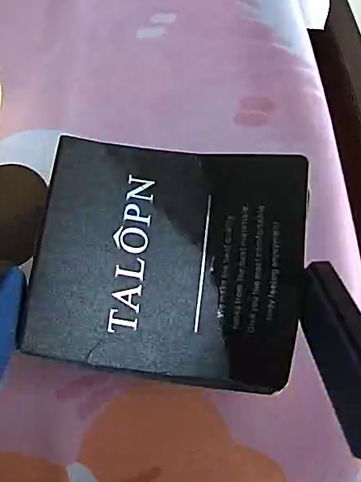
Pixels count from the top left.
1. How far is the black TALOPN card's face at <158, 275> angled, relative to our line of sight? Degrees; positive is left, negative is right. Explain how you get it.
Normal (right, down, forward): (0.00, -0.30, -0.95)
Result: 3
